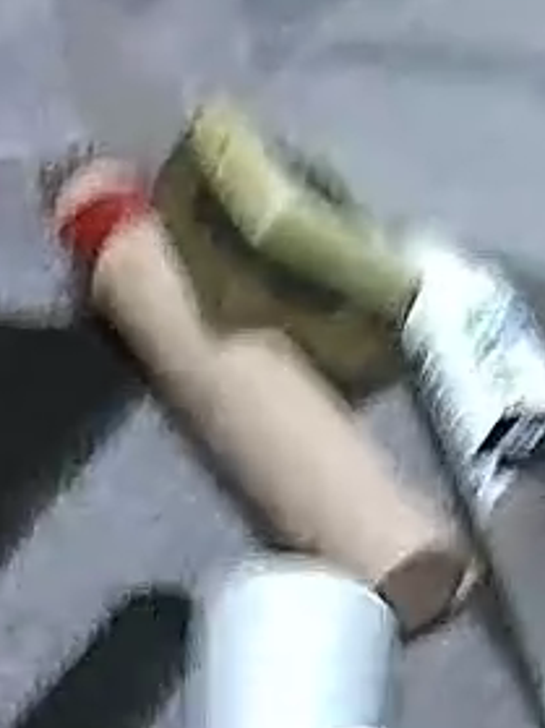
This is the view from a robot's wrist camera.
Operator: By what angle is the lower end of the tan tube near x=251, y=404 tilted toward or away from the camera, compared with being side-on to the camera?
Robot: toward by 40 degrees
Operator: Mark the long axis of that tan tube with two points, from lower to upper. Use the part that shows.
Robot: x=447, y=614 and x=55, y=193
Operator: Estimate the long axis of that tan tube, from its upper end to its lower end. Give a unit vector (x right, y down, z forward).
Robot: [0.54, 0.56, -0.63]
